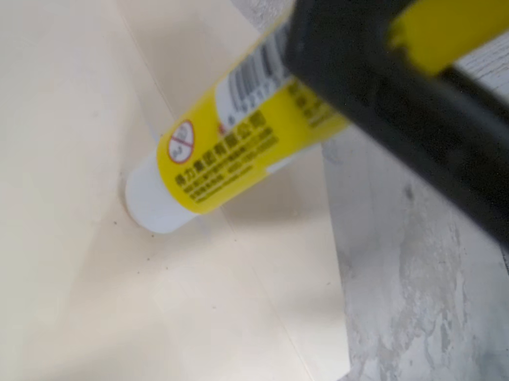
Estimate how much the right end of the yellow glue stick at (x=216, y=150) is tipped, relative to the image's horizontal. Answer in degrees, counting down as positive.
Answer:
-39
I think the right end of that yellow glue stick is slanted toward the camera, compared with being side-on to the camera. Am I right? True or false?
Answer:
true
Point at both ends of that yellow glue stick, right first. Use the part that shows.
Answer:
(x=319, y=65) and (x=132, y=217)
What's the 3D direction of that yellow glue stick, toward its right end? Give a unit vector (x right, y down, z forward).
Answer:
[0.76, -0.41, -0.51]
